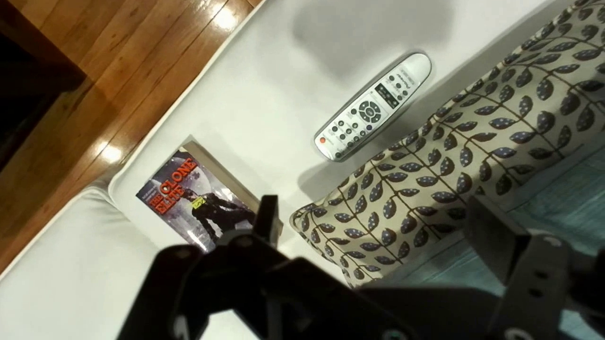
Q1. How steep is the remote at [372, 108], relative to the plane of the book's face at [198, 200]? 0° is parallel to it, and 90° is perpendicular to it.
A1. 0 degrees

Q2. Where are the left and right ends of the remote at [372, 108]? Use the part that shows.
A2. [324, 155] and [426, 56]

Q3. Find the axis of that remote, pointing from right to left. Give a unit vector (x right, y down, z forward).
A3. [-0.68, 0.67, 0.29]

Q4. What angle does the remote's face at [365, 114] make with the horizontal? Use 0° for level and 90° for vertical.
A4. 1 degree

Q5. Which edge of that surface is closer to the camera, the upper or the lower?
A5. upper

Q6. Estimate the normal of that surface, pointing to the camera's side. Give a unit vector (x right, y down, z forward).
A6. [-0.11, 0.30, -0.95]

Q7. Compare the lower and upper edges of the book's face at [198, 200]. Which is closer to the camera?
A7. upper

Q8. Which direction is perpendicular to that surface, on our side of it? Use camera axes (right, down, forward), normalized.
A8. [-0.06, 0.34, -0.94]

